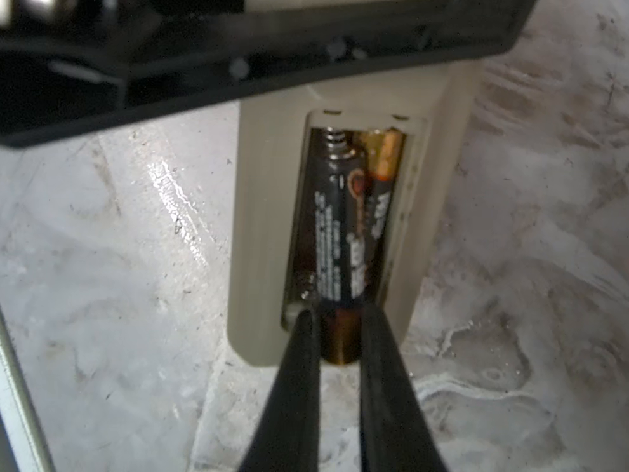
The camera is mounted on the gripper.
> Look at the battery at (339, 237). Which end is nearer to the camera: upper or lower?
upper
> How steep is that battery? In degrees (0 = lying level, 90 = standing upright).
19°
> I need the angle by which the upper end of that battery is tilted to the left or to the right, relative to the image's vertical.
1° left
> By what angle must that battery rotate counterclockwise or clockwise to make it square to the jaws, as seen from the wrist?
turn it 1° CW
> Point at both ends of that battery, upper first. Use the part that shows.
(336, 128) and (342, 364)
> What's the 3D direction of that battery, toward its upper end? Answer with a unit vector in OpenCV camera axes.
[-0.04, -0.86, -0.51]
